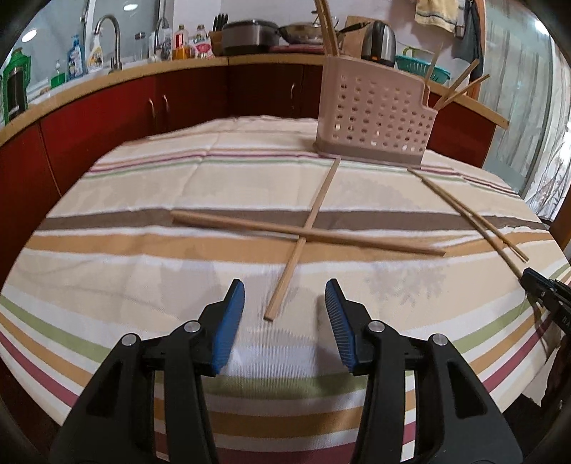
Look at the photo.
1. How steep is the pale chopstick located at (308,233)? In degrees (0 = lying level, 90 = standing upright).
1°.
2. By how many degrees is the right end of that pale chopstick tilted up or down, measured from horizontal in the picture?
8° down.
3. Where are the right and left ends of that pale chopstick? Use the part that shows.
(444,253) and (170,213)
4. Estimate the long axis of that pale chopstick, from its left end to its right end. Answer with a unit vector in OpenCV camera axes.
(0.99, 0.15, -0.06)
